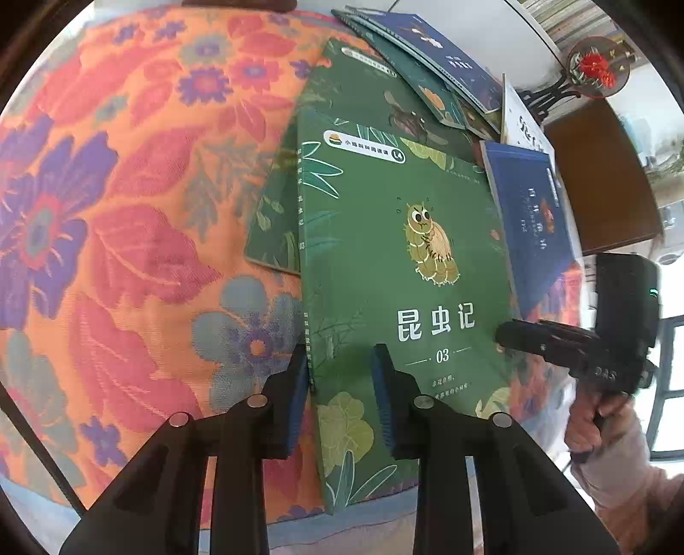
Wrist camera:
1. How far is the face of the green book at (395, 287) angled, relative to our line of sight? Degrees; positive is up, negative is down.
10
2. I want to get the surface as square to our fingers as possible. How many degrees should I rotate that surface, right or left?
turn it left by 26°
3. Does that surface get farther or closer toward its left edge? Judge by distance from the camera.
closer
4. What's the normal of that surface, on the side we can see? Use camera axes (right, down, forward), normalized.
(0.43, -0.17, -0.89)
